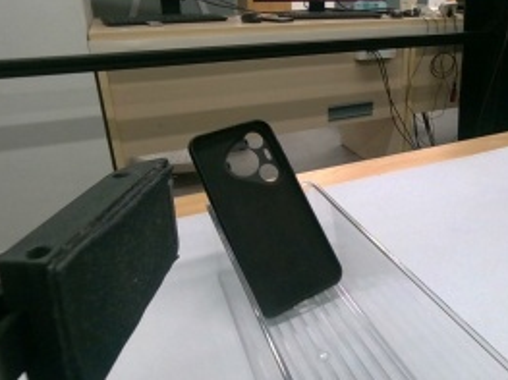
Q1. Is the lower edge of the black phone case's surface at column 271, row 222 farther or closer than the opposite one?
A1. closer

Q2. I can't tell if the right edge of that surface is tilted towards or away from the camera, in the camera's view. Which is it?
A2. away

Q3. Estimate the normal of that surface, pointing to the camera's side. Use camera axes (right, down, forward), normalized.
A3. (0.16, -0.37, -0.92)

